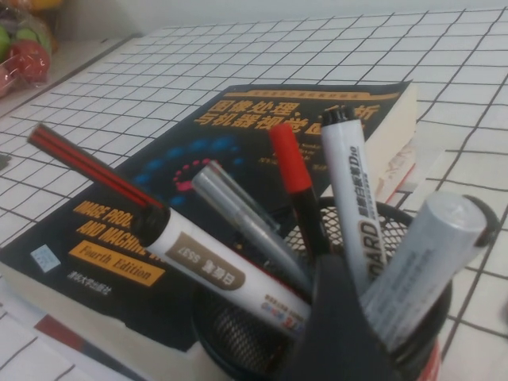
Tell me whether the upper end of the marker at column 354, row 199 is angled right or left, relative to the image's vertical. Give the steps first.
Ends: upper column 337, row 108; lower column 372, row 293
Result: Left
